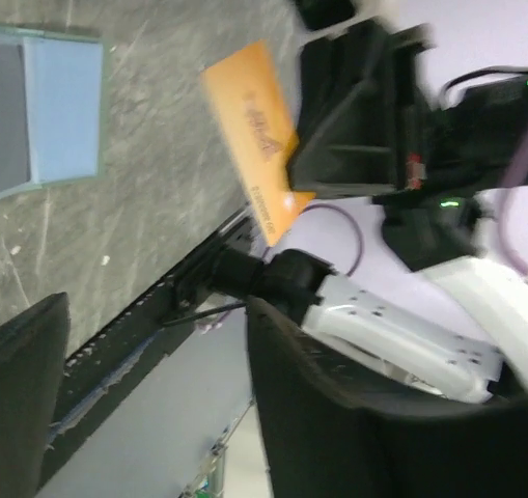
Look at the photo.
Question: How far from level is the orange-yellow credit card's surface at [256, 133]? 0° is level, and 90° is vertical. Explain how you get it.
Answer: Normal (right, down, forward): [0.81, -0.01, -0.58]
Up: [0.90, 0.30, -0.32]
Result: 24 degrees

